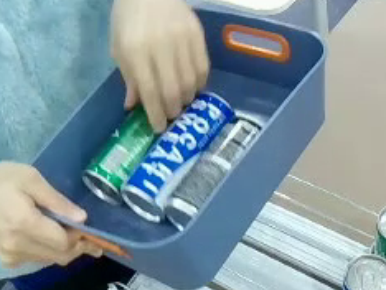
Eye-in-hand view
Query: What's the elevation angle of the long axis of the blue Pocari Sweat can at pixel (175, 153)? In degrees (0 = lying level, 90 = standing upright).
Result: 0°
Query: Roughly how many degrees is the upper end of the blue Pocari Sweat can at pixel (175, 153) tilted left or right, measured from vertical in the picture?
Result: 39° right
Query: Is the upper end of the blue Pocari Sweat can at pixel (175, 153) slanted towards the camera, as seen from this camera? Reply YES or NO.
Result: NO
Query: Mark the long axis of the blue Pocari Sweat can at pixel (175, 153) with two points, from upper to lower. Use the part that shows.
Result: (221, 98) and (130, 209)
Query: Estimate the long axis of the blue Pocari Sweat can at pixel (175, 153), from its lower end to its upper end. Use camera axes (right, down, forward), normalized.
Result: (0.55, -0.69, 0.47)
